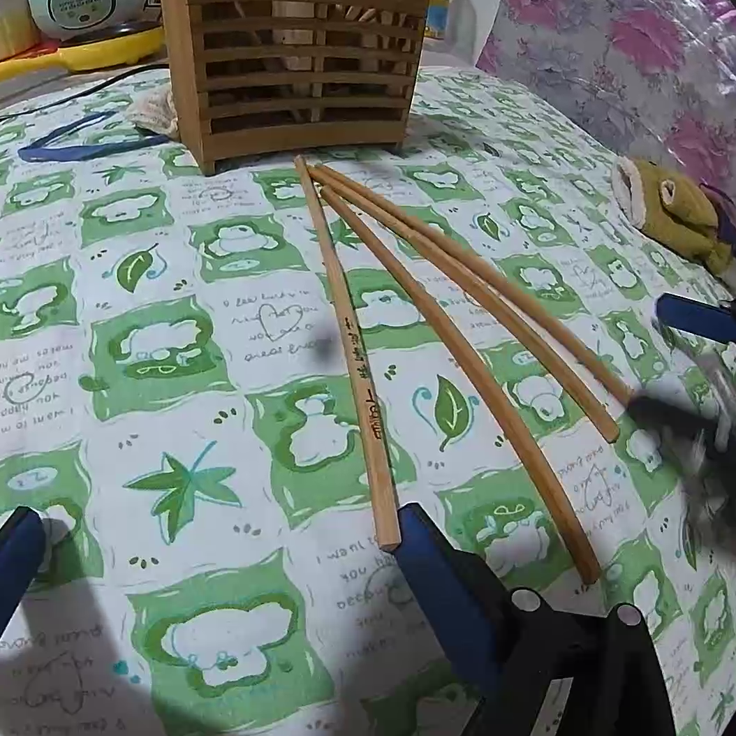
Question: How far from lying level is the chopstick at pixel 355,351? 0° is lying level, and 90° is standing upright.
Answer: 0°

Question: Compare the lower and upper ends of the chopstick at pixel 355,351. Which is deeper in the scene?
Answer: the upper end

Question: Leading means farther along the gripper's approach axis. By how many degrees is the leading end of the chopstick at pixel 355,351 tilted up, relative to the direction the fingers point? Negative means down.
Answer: 41

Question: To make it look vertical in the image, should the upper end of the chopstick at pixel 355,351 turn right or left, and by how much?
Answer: turn it right by 13°

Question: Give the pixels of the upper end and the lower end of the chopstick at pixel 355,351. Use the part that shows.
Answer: 297,156 and 391,550

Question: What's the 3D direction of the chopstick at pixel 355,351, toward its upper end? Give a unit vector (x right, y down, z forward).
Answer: (-0.20, -0.81, 0.56)

